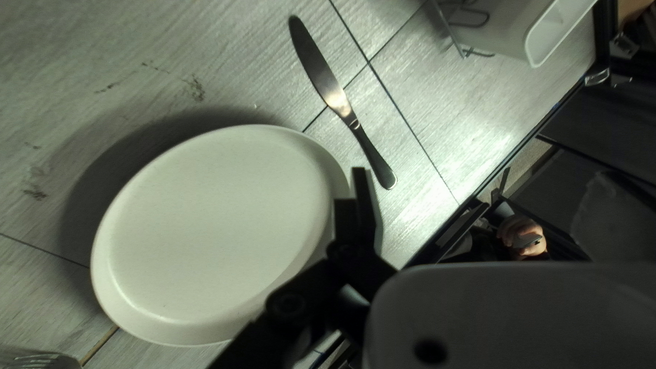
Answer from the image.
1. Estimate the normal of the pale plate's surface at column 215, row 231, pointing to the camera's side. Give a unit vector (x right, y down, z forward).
(0.51, 0.45, -0.73)
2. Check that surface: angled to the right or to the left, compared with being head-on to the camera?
right
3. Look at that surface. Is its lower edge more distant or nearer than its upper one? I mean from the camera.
more distant
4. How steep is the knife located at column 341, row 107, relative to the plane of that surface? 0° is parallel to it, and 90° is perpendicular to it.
1°
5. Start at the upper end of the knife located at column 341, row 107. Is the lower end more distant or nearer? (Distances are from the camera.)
more distant
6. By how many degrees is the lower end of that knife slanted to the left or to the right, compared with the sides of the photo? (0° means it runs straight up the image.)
right by 33°
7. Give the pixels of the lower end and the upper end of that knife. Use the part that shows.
column 393, row 187 and column 286, row 20
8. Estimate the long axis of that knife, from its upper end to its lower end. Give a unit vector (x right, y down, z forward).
(0.48, 0.58, 0.66)
